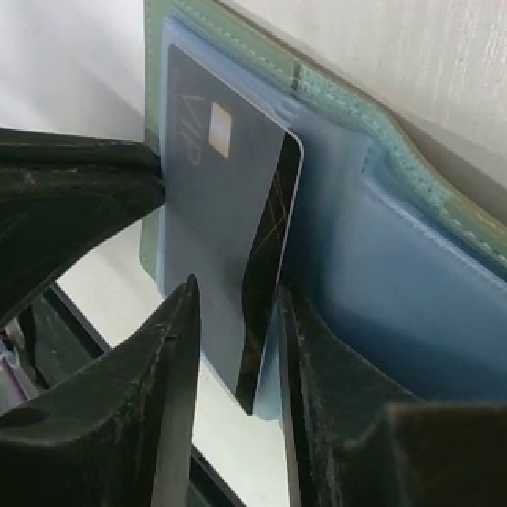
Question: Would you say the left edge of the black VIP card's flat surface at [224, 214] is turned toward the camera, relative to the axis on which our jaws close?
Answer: No.

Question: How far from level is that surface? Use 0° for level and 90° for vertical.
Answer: 6°.

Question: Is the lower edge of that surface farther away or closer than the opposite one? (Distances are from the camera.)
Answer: Farther away.

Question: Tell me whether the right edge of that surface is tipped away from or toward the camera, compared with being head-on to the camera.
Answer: Toward the camera.

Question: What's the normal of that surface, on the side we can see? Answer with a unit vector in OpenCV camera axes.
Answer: [-0.81, 0.28, -0.51]

